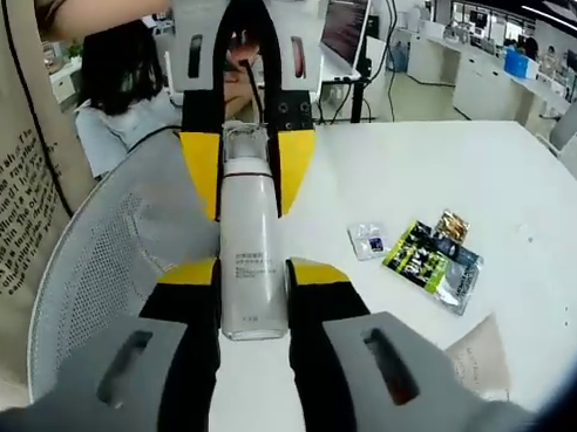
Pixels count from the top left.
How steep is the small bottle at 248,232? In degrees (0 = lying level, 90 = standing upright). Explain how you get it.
Ends: upper 244,124; lower 254,339
Axis, lower to upper (right, down, forward): x=-0.12, y=-0.92, z=0.38
Up: x=0.00, y=-0.66, z=-0.75
Result: 18 deg
